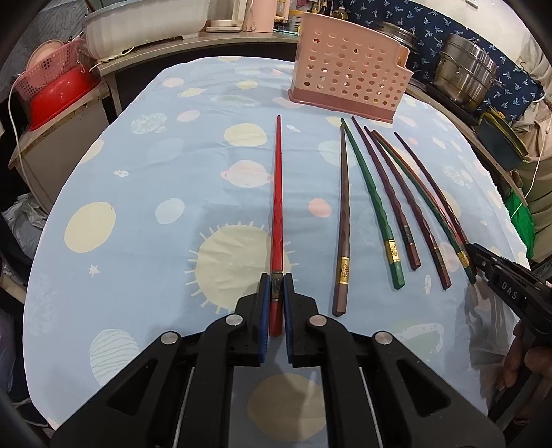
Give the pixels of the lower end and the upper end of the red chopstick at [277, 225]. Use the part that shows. [275, 336] and [278, 115]
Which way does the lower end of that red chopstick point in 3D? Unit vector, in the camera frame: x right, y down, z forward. x=-0.01, y=0.82, z=-0.58
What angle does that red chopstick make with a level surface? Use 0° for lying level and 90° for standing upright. 1 deg
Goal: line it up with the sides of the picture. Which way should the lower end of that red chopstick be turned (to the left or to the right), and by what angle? Turn it to the right by 1 deg
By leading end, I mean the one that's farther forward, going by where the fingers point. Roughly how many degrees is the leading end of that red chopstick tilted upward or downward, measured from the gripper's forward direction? Upward by 39 deg
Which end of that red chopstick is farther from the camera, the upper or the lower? The upper end
